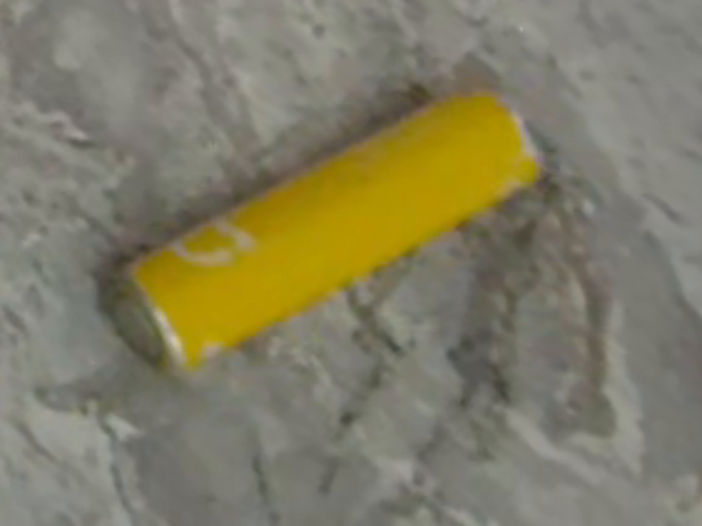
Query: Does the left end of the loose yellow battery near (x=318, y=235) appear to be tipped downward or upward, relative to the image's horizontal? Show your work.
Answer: Ends: left (x=128, y=338); right (x=523, y=123)
Result: downward
